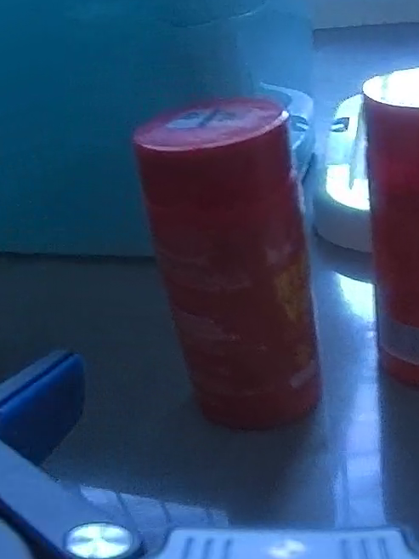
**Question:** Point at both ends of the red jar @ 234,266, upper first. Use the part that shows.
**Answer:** 211,102 and 260,428

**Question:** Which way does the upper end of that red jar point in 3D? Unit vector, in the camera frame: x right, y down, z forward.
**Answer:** [-0.15, -0.85, -0.50]

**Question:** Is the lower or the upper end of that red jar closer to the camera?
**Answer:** Upper.

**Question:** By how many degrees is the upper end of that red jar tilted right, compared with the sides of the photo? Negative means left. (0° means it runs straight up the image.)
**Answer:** -9

